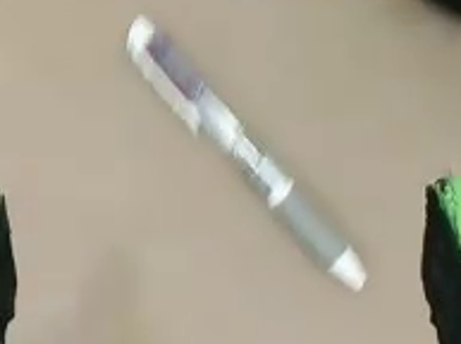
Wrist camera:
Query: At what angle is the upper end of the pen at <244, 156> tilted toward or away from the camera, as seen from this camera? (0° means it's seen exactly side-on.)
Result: 4° toward the camera
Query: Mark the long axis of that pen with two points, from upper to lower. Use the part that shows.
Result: <128, 25> and <363, 284>
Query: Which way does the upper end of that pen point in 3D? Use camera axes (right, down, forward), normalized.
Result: x=-0.67, y=-0.74, z=-0.07
